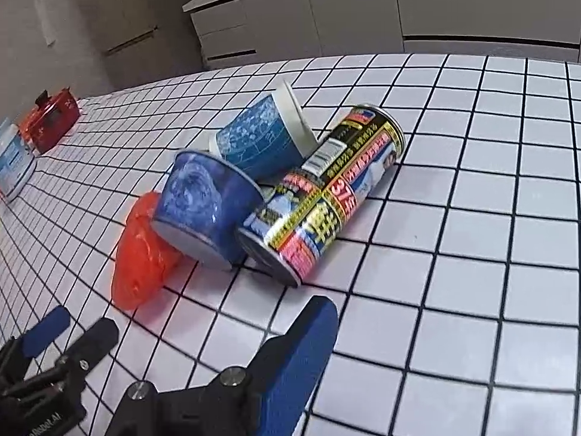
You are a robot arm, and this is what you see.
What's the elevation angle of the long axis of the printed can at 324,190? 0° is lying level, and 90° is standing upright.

2 degrees

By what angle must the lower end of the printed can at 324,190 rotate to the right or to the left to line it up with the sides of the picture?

Turn it right by 39 degrees

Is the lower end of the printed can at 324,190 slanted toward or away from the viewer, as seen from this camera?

Toward

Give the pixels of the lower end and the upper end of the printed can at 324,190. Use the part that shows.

265,267 and 389,115

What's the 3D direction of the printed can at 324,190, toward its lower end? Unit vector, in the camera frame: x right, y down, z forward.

[-0.61, 0.73, -0.31]

